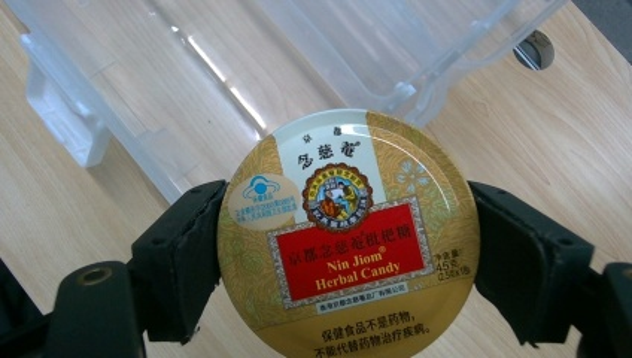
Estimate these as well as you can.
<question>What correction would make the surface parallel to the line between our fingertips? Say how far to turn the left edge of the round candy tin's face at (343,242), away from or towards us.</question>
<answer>turn it 1 degree away from us</answer>
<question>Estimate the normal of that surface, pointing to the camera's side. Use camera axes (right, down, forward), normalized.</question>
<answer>(0.02, 0.00, -1.00)</answer>
